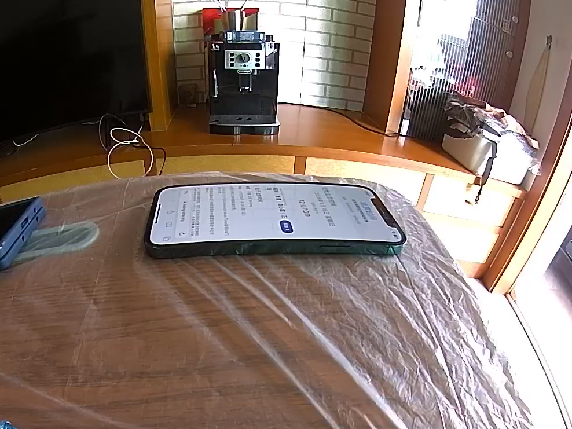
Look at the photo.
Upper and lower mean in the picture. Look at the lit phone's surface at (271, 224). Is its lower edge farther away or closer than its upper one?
closer
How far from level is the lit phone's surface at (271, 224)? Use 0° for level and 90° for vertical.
1°
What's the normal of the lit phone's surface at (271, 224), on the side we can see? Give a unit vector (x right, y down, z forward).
(0.10, -0.84, -0.53)
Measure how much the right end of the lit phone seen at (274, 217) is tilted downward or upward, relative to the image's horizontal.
up by 2°
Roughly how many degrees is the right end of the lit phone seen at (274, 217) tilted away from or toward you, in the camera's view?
away by 14°
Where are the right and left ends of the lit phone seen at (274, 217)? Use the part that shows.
(406, 220) and (142, 228)
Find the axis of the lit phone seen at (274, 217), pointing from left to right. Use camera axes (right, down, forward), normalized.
(0.97, -0.03, 0.23)
